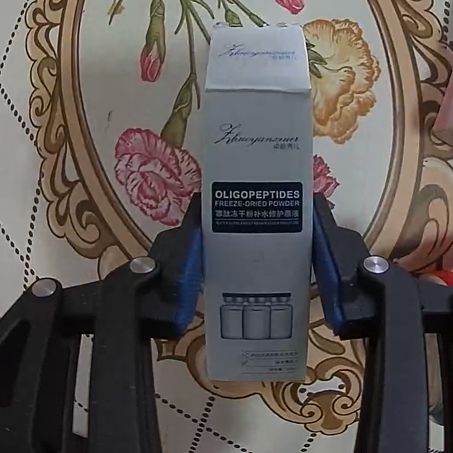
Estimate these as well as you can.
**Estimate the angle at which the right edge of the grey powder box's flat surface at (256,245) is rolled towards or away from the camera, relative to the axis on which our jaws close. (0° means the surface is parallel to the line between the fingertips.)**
towards by 3 deg

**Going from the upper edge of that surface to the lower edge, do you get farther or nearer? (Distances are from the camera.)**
farther

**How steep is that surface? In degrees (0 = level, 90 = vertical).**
2 deg

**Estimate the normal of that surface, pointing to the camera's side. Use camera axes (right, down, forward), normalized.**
x=-0.13, y=0.17, z=-0.98

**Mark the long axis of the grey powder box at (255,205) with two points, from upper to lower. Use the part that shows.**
(252,25) and (259,382)

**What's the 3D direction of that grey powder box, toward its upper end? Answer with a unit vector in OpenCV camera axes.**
x=-0.02, y=-0.99, z=-0.14

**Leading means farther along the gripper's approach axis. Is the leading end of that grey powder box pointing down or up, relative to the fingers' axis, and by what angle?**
up by 64 deg

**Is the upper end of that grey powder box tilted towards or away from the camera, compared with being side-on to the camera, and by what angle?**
towards by 6 deg

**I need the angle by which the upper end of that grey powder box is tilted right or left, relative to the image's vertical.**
left by 1 deg

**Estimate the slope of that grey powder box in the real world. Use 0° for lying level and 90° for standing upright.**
3 deg

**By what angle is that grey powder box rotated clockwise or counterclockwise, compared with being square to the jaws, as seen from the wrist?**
counterclockwise by 2 deg

